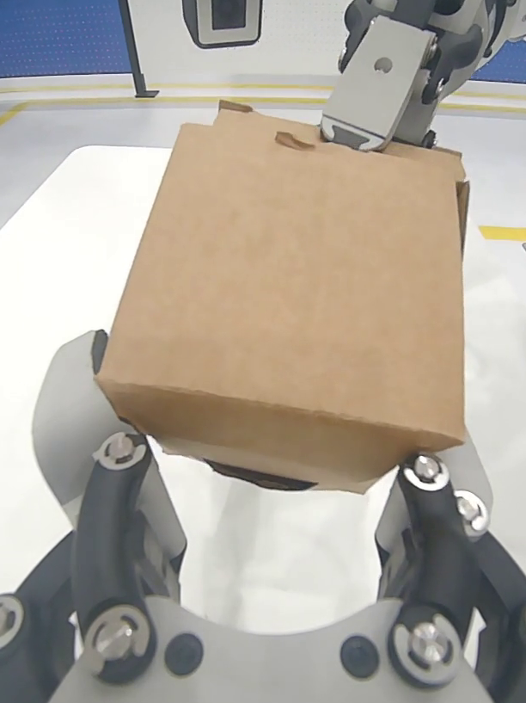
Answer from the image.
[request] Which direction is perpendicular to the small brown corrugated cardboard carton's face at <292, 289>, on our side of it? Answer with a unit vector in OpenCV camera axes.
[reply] x=0.02, y=-0.48, z=-0.88
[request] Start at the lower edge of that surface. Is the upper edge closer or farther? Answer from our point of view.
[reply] farther
